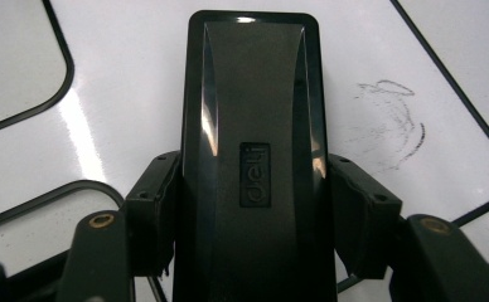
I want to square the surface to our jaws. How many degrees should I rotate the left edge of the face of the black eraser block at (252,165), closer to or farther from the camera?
0°.
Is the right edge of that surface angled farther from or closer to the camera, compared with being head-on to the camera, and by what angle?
7° farther from the camera.
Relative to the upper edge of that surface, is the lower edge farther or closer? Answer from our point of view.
Closer.
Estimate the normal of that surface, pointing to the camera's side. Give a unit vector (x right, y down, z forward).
x=0.09, y=-0.24, z=-0.97
